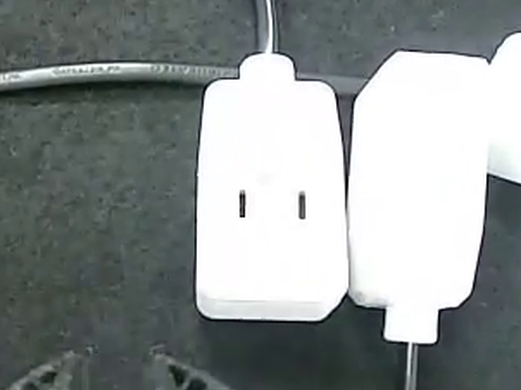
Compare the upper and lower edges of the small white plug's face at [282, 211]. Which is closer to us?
lower

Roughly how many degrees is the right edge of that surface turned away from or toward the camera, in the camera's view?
away by 7 deg

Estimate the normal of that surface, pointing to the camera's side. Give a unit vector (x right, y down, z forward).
(0.09, -0.33, -0.94)

